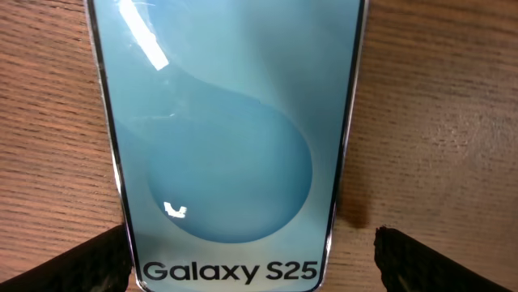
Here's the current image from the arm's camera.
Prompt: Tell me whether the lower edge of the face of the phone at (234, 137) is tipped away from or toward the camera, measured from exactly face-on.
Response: away

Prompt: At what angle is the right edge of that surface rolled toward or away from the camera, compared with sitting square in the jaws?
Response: away by 6°

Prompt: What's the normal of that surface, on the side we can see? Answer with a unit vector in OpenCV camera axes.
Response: [0.10, 0.32, -0.94]

